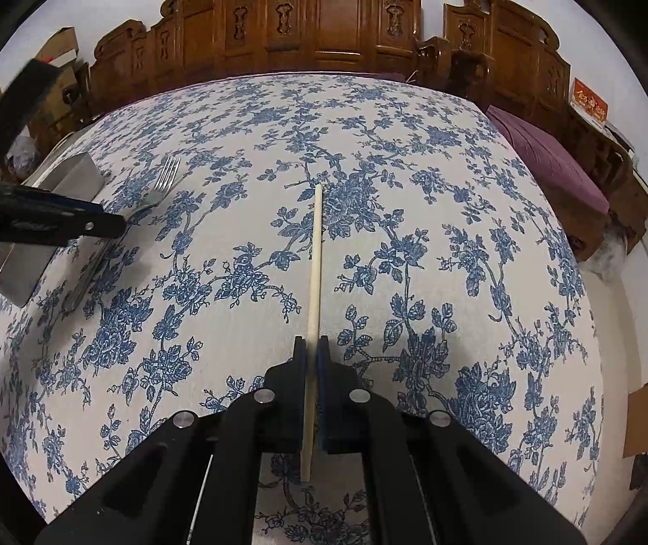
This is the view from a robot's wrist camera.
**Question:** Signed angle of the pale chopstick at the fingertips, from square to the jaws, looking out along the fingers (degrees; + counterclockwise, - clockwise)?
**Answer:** -3

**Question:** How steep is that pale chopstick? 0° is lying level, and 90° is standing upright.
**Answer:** 3 degrees.

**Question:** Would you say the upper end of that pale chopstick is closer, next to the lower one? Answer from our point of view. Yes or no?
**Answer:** No.

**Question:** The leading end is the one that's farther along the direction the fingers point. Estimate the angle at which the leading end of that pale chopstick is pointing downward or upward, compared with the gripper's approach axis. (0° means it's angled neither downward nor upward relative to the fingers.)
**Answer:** 46 degrees up.

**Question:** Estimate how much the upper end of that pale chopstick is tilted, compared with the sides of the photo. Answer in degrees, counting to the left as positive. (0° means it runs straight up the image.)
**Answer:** -2

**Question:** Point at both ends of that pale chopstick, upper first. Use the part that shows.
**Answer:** (319, 184) and (306, 481)

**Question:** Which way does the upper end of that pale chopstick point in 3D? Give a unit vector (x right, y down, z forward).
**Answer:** [0.02, -0.85, 0.52]

